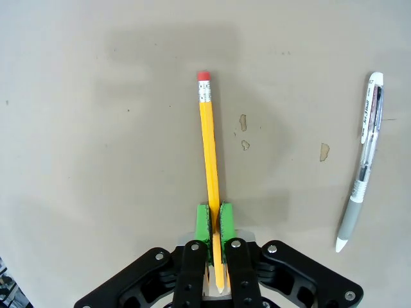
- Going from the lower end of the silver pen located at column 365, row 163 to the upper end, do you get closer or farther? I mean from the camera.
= Closer.
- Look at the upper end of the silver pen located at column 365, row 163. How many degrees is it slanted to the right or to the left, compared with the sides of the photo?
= To the right by 12 deg.
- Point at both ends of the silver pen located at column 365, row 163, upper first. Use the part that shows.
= column 376, row 72 and column 338, row 252
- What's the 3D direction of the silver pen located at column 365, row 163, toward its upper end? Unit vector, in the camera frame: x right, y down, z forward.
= x=0.01, y=-0.96, z=-0.29
